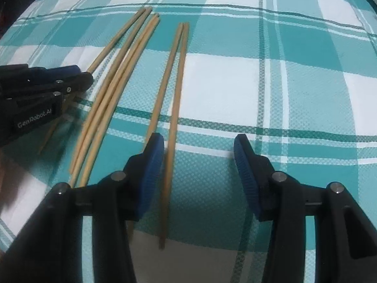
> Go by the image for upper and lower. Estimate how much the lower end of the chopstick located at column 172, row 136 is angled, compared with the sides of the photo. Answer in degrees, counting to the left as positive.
7
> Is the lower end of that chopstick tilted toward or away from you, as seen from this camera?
Toward
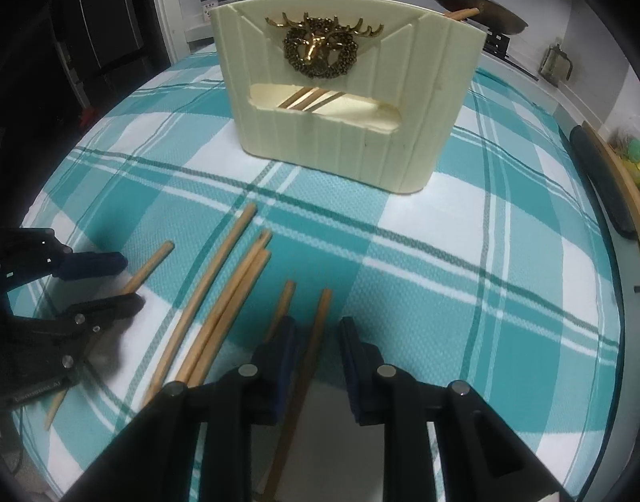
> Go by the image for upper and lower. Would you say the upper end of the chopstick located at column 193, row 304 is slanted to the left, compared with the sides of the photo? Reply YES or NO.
NO
